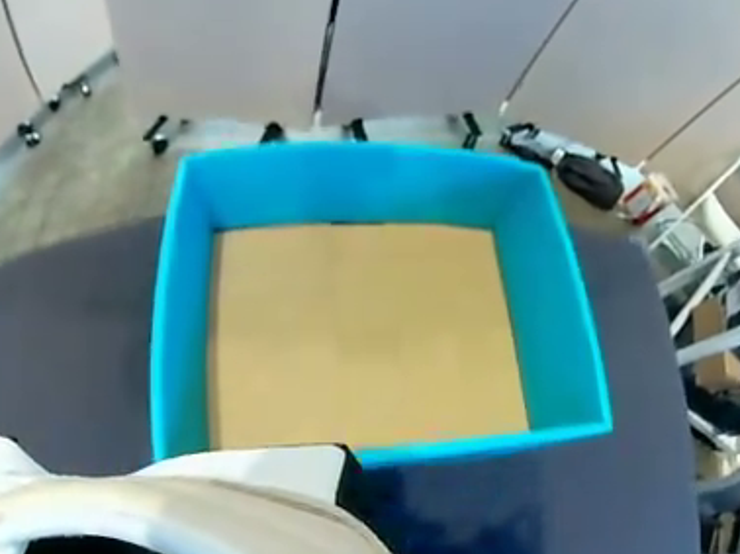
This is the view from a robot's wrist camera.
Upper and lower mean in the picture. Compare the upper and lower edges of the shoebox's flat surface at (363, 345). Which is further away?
Upper.
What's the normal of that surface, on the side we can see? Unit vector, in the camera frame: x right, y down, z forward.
[0.15, -0.47, -0.87]
